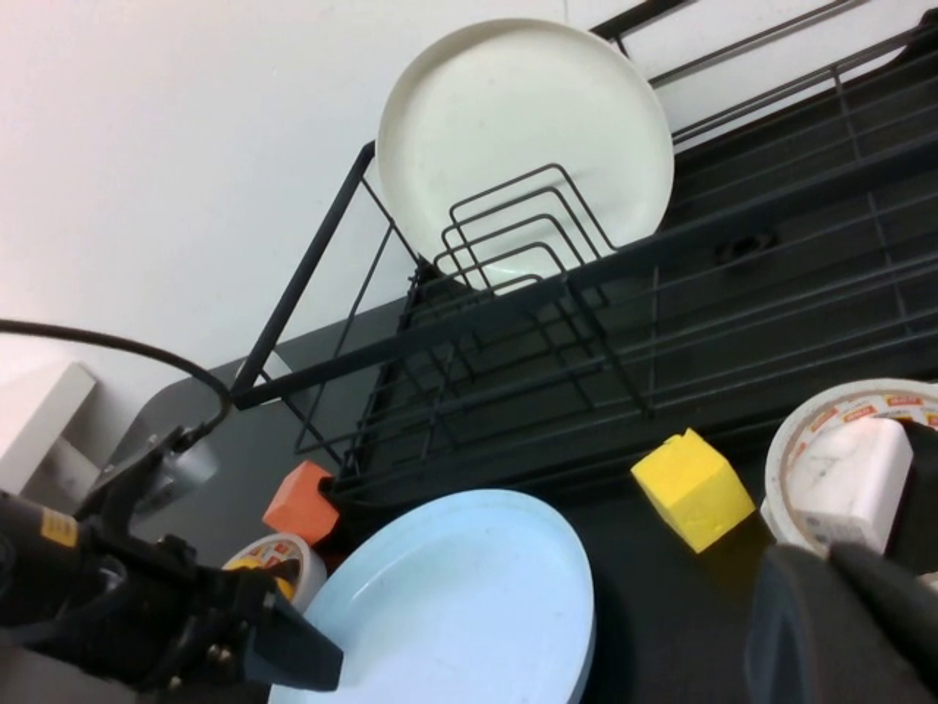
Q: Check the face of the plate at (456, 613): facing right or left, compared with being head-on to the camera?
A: Left.
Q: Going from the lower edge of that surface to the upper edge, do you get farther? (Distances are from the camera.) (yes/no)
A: Yes.
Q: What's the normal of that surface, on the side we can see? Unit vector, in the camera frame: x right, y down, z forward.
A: (-0.50, -0.68, -0.53)
